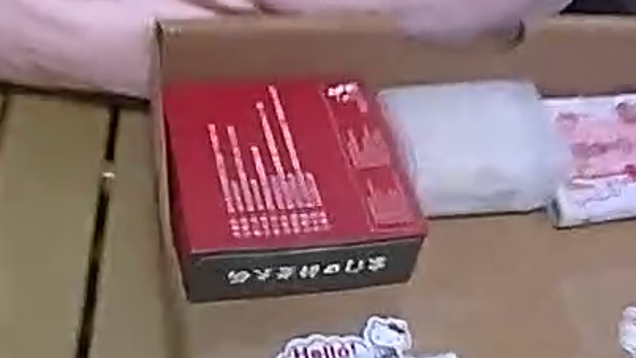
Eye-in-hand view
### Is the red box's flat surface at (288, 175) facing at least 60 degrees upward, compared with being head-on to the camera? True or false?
false

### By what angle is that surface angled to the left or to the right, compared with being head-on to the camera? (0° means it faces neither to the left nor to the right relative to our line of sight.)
11 degrees right

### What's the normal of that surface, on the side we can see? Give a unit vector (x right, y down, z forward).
(0.16, -0.68, -0.71)

